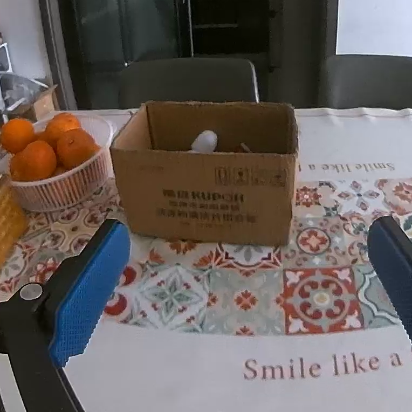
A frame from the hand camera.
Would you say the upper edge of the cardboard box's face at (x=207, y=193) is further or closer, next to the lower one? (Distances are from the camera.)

closer

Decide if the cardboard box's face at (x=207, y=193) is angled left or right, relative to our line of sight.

left

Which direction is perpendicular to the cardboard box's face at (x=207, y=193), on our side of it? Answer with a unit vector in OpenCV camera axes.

[-0.19, 0.66, -0.73]

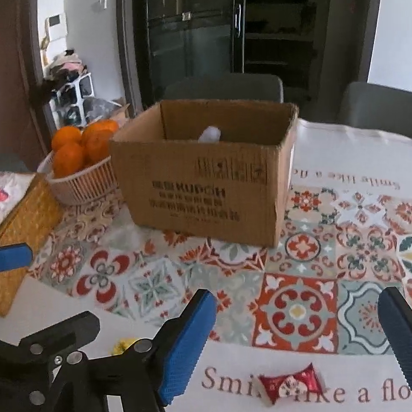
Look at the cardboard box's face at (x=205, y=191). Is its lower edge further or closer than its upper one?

further

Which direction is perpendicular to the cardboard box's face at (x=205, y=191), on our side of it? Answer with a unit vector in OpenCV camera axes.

[-0.37, 0.64, -0.67]

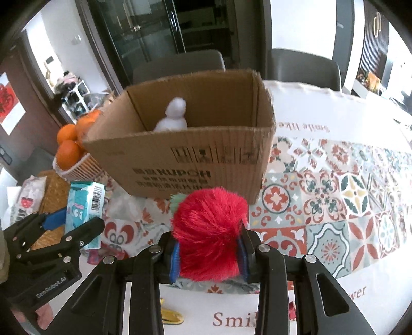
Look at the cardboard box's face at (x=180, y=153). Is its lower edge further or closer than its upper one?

further

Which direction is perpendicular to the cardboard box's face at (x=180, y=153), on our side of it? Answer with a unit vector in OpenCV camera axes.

[-0.14, 0.81, -0.57]

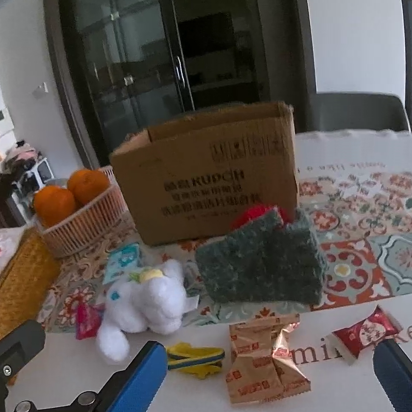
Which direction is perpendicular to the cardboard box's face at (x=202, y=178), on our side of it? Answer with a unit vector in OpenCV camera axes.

[-0.17, 0.52, -0.84]

